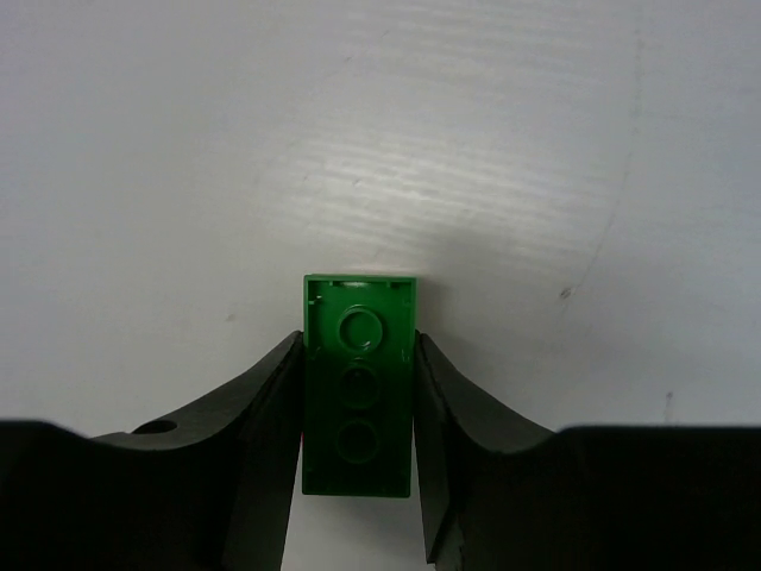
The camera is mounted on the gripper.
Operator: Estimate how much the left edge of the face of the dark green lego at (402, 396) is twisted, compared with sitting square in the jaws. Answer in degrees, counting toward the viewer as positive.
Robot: 1
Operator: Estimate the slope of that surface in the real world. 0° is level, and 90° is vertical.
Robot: 10 deg.
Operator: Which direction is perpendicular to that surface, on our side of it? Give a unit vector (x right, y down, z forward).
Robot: x=0.01, y=-0.03, z=-1.00
